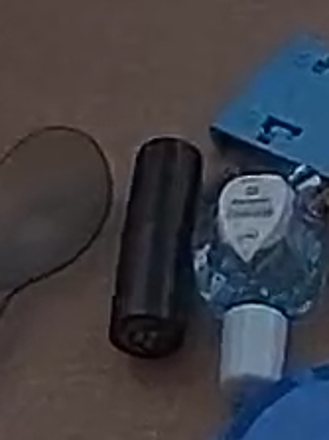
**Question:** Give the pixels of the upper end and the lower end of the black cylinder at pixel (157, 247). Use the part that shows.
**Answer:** (173, 136) and (144, 359)

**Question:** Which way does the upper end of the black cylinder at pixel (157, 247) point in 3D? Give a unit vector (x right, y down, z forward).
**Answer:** x=0.11, y=-0.78, z=0.61

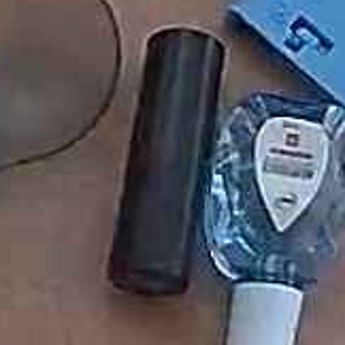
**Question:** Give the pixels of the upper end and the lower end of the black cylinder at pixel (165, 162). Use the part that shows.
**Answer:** (187, 27) and (139, 297)

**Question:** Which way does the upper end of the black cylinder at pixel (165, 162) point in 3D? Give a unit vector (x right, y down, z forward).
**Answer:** x=0.15, y=-0.93, z=0.35

